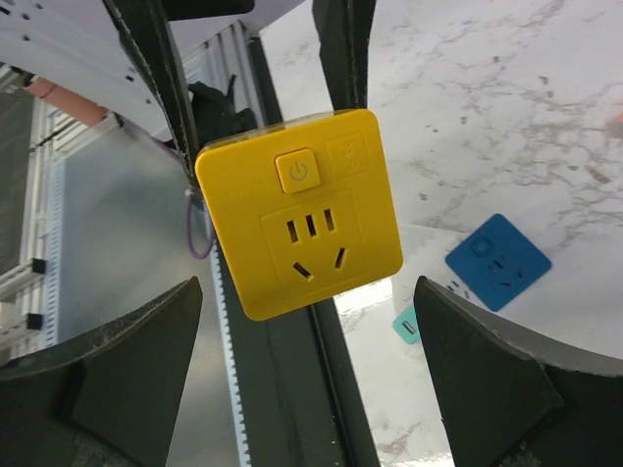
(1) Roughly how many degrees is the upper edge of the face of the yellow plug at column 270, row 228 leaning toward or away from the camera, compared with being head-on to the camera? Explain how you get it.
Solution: Normal (right, down, forward): [0.23, 0.24, -0.94]
Result: 13 degrees toward the camera
